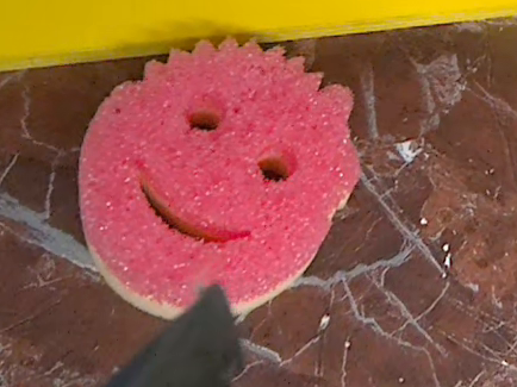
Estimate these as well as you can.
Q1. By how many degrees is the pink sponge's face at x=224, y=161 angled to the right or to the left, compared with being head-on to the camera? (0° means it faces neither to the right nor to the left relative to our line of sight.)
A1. To the right by 6 deg

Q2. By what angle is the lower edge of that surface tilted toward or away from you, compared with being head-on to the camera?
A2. Toward me by 18 deg

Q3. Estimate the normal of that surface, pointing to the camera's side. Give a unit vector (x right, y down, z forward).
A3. [0.13, -0.28, -0.95]

